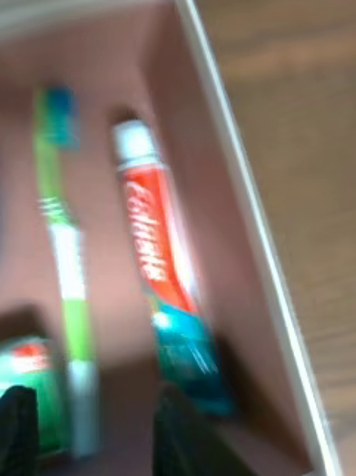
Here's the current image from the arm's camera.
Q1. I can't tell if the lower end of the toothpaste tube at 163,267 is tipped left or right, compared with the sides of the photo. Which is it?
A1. right

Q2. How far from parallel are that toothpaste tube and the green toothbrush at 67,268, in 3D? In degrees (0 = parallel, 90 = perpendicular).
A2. 5 degrees

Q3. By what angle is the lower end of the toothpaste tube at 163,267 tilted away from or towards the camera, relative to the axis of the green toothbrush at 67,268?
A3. 0 degrees

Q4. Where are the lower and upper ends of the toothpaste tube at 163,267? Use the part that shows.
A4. 202,420 and 126,122

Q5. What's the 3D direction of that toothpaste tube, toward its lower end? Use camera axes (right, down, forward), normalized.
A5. [0.25, 0.97, -0.03]

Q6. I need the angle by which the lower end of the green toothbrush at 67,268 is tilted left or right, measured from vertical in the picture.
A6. 9 degrees right

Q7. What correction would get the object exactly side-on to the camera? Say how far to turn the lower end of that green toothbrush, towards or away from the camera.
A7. 0 degrees

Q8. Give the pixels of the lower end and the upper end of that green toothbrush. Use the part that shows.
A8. 96,454 and 39,88

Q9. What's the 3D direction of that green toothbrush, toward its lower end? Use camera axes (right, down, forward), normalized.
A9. [0.16, 0.99, -0.03]

